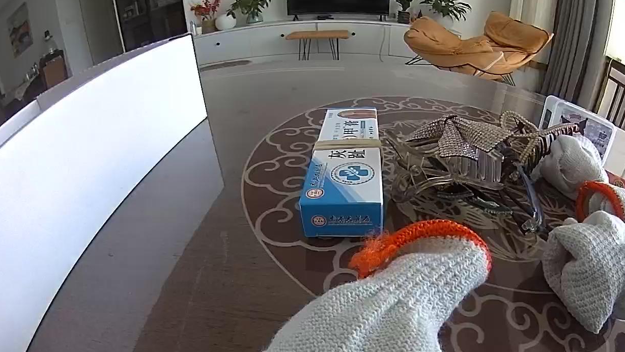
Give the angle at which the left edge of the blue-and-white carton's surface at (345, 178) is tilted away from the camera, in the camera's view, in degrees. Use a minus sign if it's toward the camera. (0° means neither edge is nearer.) 6
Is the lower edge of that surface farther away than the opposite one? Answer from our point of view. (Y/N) N
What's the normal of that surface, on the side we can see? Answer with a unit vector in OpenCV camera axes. (-0.13, -0.85, -0.51)
